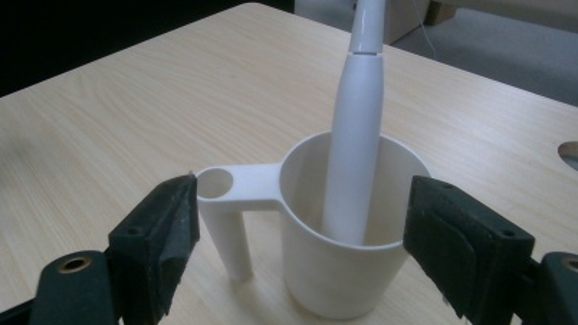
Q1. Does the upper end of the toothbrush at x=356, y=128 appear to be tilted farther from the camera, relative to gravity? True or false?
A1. True.

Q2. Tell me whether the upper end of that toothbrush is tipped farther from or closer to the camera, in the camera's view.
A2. Closer.

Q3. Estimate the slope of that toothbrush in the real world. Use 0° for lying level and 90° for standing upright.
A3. 61°.

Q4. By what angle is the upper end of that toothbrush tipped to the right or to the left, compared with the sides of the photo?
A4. 8° right.

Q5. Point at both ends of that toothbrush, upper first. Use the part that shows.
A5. x=374, y=0 and x=339, y=242

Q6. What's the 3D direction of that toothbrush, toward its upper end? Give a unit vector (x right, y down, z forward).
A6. x=0.08, y=-0.96, z=-0.28

